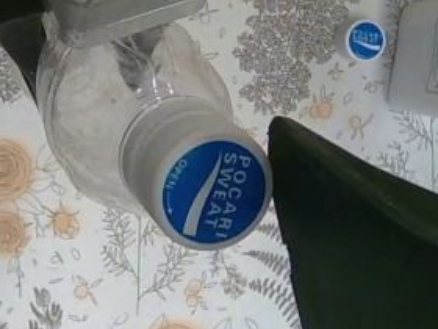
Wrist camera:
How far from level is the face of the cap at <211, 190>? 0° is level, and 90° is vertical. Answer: 11 deg
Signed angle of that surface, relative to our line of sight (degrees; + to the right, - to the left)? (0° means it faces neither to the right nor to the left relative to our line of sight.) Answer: 21
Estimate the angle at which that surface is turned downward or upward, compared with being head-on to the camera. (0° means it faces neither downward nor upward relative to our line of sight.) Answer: 24 deg downward
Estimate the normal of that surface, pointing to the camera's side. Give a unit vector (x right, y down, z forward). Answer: x=0.34, y=0.35, z=-0.87
